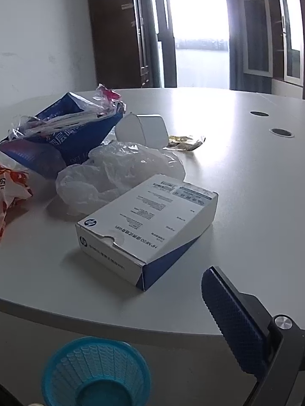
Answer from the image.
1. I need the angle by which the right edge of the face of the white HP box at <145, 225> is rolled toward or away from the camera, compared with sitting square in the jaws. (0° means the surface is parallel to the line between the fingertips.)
7 degrees toward the camera.
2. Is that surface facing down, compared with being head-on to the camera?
No.
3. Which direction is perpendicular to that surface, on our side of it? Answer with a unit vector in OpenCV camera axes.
x=-0.01, y=-0.83, z=-0.56
